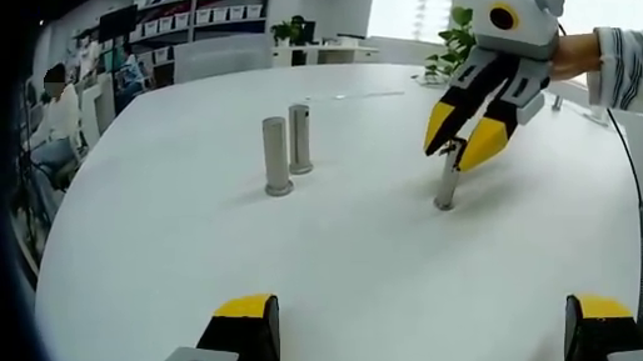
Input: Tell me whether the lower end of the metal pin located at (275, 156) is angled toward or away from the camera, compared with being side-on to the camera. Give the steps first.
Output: Ends: lower (280, 195); upper (273, 117)
Axis, upper to lower (right, down, forward): [0.02, 0.86, 0.51]
Result: Away.
